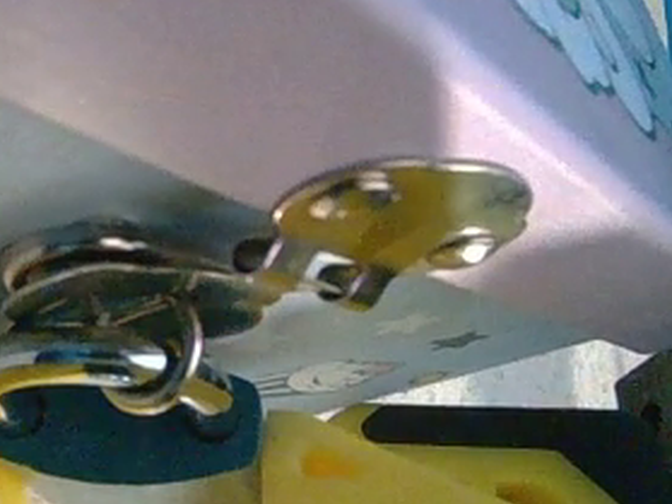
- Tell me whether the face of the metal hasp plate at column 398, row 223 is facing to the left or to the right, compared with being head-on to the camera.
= right
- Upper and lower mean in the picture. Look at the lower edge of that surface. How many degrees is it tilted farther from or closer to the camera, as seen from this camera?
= 64 degrees farther
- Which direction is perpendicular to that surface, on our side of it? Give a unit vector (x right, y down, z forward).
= (0.23, 0.88, -0.41)
